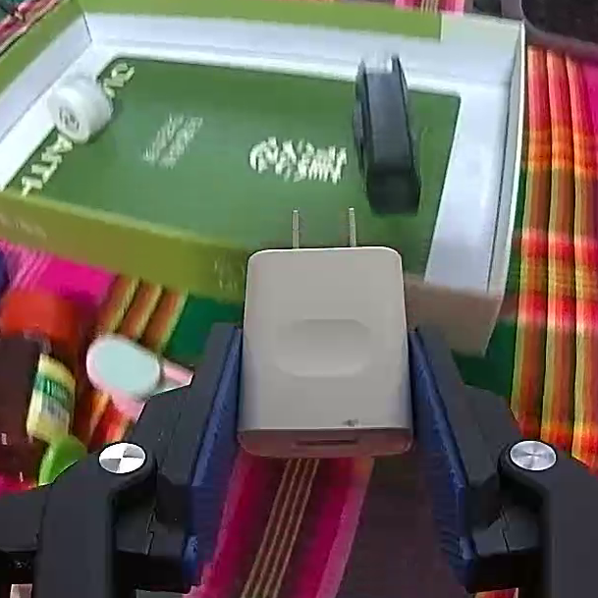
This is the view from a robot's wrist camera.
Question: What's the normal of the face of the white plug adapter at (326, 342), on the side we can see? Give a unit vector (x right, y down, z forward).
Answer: [-0.10, -0.47, -0.88]

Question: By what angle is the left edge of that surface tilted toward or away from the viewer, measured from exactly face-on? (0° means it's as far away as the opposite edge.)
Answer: Away by 4 degrees.

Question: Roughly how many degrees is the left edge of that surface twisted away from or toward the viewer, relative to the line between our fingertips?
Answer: Away by 5 degrees.

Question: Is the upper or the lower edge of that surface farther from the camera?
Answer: Upper.

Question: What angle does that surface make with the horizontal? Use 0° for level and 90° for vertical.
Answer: 6 degrees.

